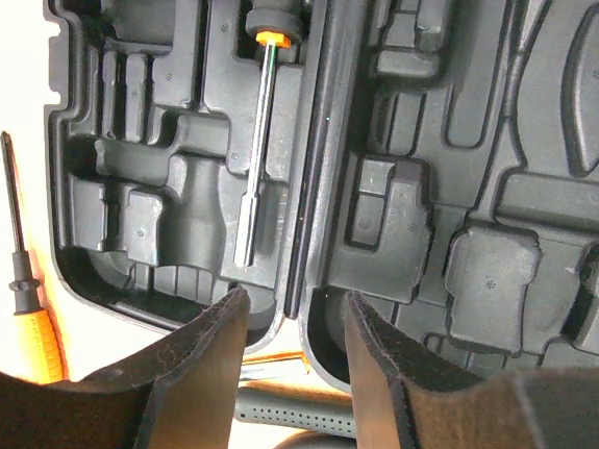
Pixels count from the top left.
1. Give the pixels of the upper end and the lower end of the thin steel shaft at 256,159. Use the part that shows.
273,42 and 242,266
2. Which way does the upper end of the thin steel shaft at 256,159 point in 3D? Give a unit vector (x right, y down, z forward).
(0.16, -0.97, -0.17)
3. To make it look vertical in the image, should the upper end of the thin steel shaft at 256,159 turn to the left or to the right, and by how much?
turn it to the left by 8 degrees
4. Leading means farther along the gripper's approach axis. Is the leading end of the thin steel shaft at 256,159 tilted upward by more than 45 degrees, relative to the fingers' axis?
yes
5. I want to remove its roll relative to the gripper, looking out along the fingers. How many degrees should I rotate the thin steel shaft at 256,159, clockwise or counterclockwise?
turn it counterclockwise by 12 degrees
